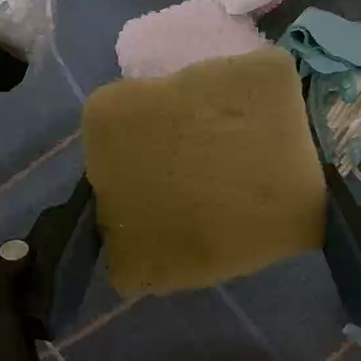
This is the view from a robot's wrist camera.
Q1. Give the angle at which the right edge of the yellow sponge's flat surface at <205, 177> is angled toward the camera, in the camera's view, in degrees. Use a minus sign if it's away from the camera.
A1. 1

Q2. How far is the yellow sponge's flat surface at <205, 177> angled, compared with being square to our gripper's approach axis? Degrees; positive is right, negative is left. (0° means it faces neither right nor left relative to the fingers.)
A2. -1

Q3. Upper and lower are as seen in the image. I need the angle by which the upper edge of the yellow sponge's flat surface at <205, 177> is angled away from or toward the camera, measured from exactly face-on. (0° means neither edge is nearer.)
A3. 2° away

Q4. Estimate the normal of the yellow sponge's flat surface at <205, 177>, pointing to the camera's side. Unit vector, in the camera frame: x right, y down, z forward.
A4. [-0.08, -0.02, -1.00]

